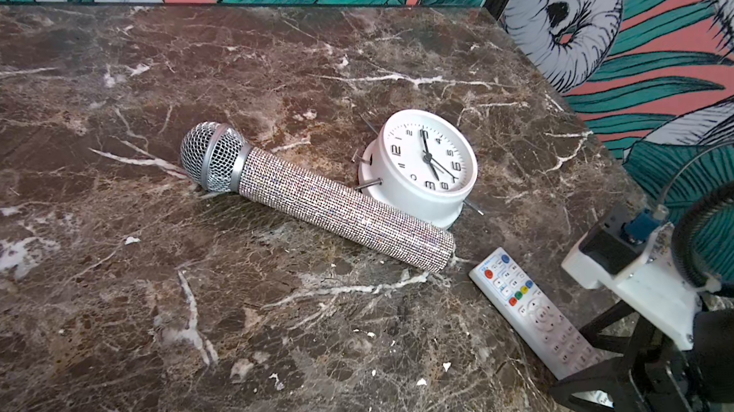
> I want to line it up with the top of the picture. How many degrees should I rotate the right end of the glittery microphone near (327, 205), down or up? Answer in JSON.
{"turn": "up", "degrees": 24}
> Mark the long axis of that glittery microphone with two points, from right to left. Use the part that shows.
(451, 259) and (182, 141)
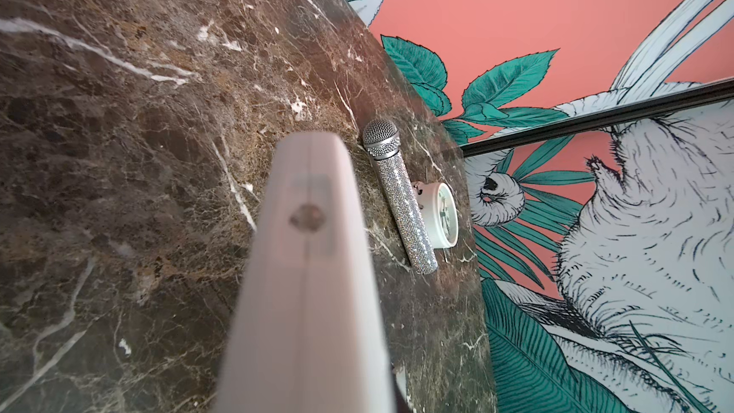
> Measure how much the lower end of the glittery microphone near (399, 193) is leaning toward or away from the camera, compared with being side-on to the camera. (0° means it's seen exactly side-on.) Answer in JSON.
{"direction": "away", "degrees": 27}
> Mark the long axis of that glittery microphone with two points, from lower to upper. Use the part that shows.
(425, 274) and (375, 119)
